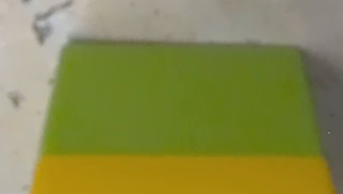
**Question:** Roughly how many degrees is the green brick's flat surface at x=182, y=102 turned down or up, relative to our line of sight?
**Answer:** 42° up.

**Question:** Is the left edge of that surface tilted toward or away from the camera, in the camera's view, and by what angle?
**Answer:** 0°.

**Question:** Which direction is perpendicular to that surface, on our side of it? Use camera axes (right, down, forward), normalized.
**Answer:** x=0.00, y=-0.67, z=-0.74

